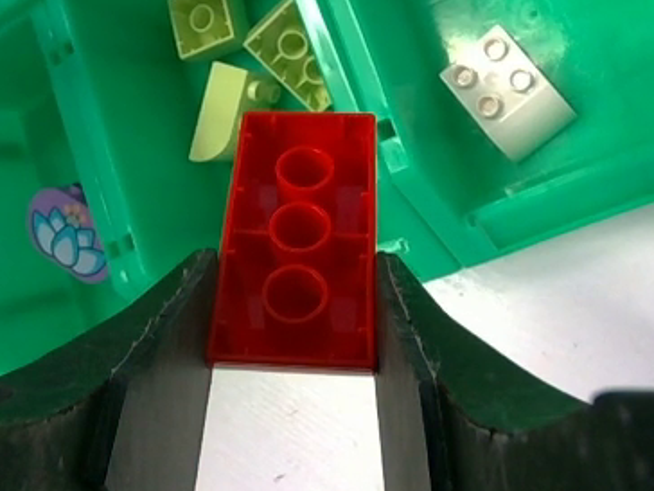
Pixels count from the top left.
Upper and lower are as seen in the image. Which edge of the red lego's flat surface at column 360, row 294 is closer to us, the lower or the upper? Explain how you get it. Normal (right, down, forward): [0.01, -0.50, -0.87]
Result: the lower edge
